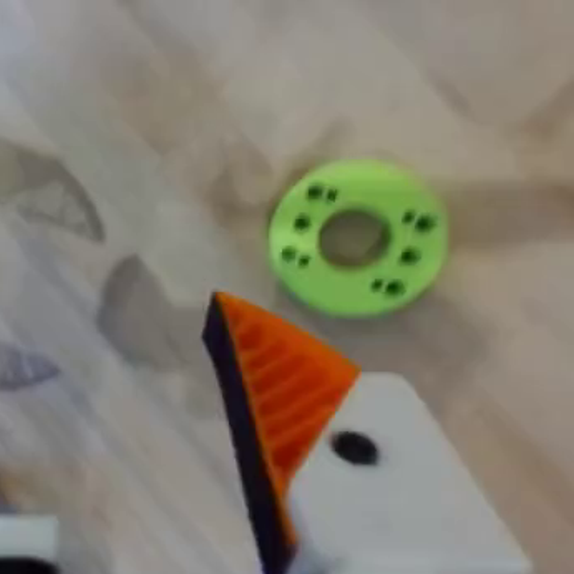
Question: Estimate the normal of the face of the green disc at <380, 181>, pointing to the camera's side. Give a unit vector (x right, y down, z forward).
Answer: x=0.01, y=0.08, z=-1.00

